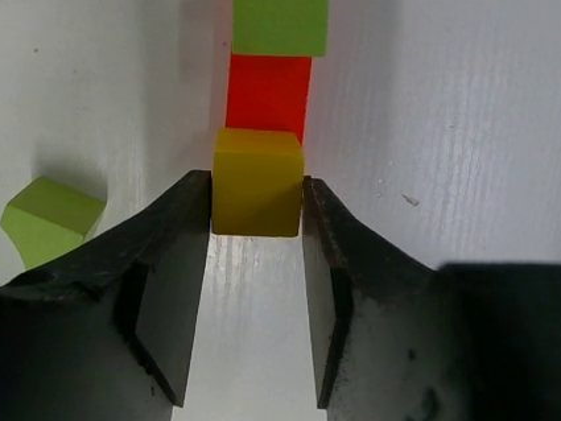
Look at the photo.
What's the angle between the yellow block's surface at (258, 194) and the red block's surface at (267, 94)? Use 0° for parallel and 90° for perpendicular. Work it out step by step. Normal (right, down, forward): x=0.04, y=0.36, z=-0.93
Other normal: x=0.03, y=0.43, z=-0.90
Result: 4 degrees
